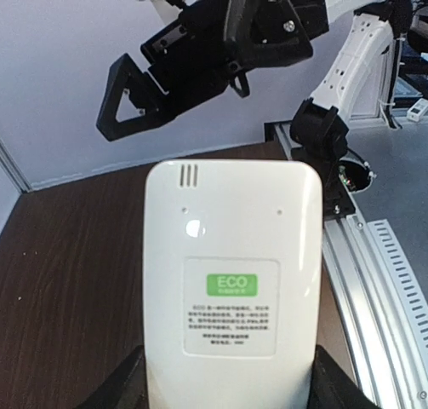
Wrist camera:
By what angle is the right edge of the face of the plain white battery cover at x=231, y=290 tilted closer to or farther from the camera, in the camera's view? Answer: closer to the camera by 1 degree
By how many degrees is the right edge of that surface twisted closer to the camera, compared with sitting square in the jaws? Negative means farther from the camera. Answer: 2
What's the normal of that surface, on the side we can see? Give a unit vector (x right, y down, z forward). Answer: (-0.07, -0.08, -0.99)
